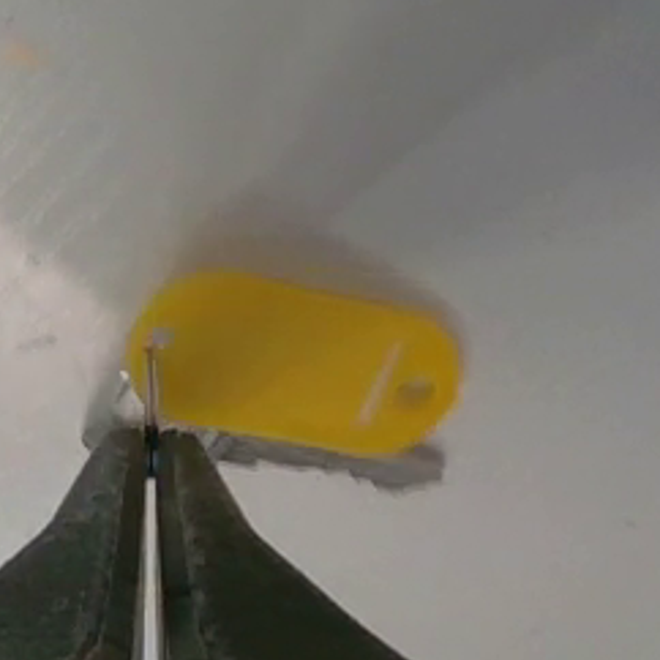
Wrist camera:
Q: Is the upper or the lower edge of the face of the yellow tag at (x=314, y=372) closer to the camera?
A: Upper
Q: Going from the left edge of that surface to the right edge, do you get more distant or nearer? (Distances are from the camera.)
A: More distant
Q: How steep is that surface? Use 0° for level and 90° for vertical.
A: 6 deg
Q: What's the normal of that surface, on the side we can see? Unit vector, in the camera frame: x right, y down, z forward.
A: x=0.19, y=0.49, z=-0.85
